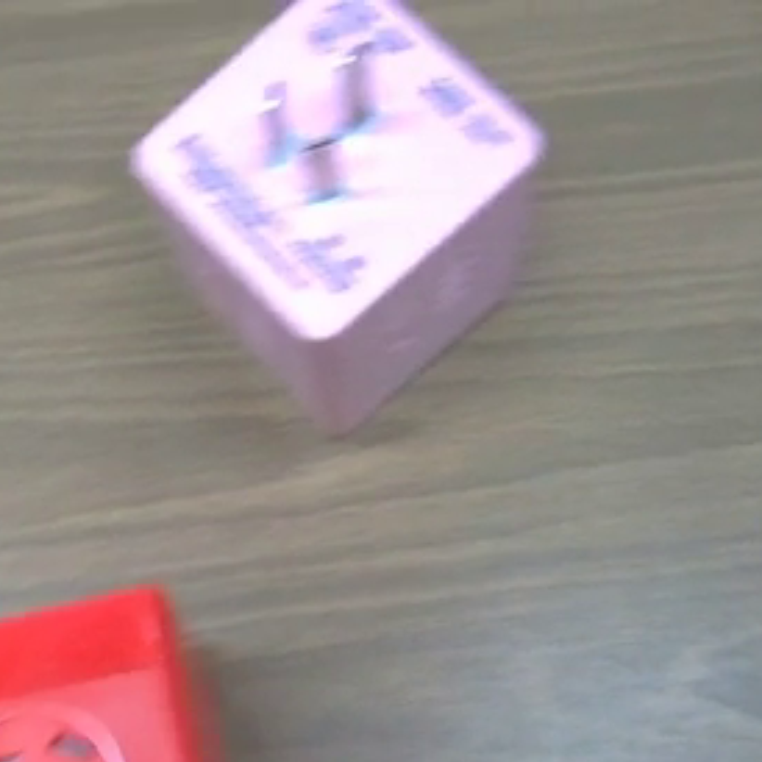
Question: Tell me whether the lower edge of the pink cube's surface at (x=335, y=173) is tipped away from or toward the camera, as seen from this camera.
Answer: Toward.

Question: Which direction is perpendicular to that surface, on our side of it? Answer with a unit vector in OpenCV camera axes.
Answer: x=-0.02, y=-0.38, z=-0.93

